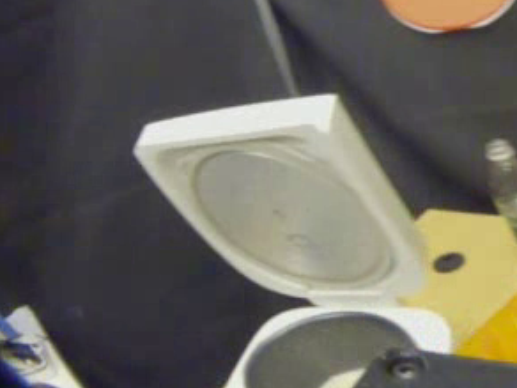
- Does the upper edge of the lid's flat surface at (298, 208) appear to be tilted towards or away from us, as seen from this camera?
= towards
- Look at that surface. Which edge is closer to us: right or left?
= right
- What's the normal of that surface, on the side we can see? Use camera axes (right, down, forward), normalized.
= x=-0.42, y=0.68, z=-0.60
